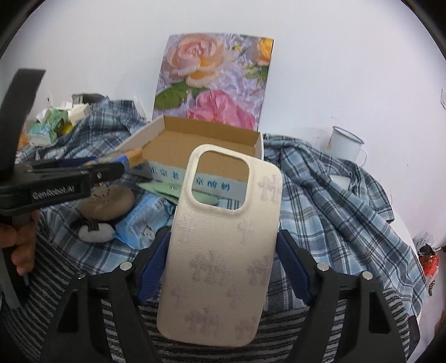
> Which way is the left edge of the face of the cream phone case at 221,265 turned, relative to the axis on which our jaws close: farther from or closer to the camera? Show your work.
Normal (right, down, forward): (0.21, -0.40, -0.89)
Line between the fingertips: (1.00, 0.00, 0.01)
Result: closer
